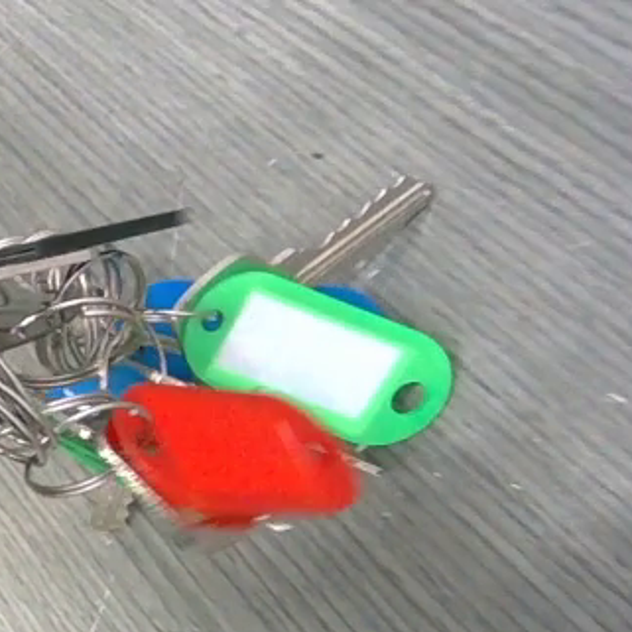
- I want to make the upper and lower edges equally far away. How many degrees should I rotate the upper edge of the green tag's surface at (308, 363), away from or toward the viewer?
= turn it toward the viewer by 2 degrees
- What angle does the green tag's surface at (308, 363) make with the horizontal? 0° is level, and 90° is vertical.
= 7 degrees
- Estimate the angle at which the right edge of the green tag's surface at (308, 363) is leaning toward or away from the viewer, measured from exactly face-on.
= toward by 12 degrees
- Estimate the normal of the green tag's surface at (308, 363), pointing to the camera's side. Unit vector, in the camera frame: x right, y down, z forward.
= x=-0.20, y=-0.08, z=-0.98
